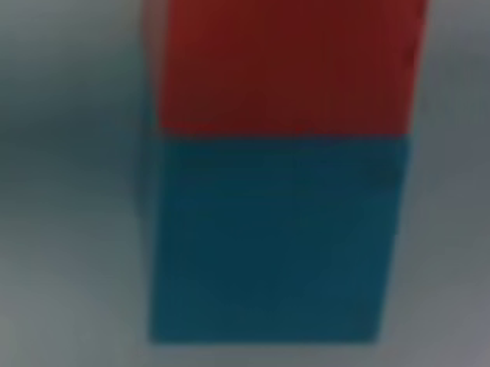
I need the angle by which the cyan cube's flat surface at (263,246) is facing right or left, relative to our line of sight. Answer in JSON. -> {"direction": "right", "degrees": 13}
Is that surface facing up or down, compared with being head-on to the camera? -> down
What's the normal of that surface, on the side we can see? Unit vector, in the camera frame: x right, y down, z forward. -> [0.18, 0.46, -0.87]
